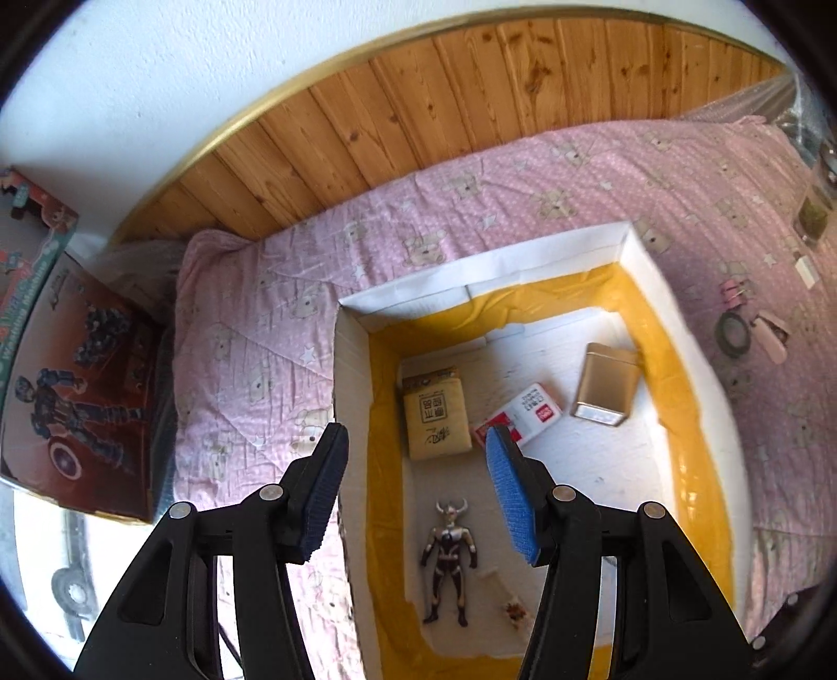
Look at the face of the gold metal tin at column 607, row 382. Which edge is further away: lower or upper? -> Upper
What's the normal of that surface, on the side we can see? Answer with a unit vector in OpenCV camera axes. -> x=-0.32, y=-0.40, z=-0.86
